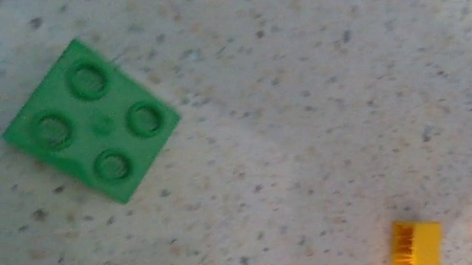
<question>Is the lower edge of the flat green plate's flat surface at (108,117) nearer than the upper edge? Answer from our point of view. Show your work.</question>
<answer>Normal (right, down, forward): (0.34, -0.12, -0.93)
Result: yes</answer>
